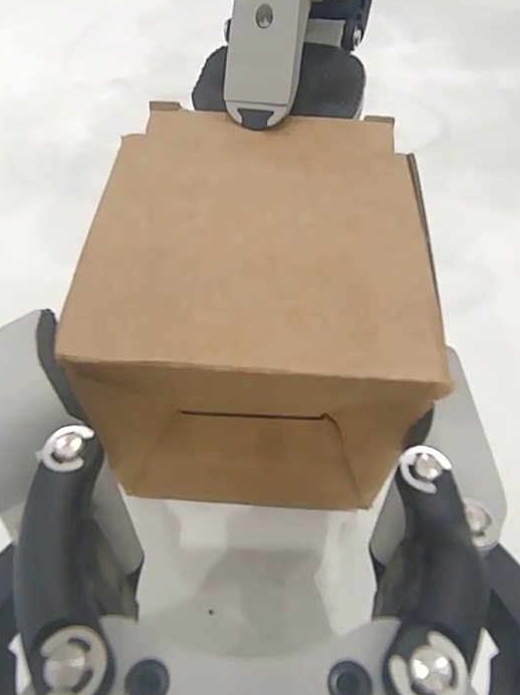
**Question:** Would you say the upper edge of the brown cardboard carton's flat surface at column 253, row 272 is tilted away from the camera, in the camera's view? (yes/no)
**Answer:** Yes.

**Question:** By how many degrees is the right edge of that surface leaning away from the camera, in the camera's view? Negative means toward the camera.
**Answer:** 1

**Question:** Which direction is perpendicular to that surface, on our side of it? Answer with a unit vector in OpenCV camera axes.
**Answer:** x=0.02, y=-0.59, z=-0.81

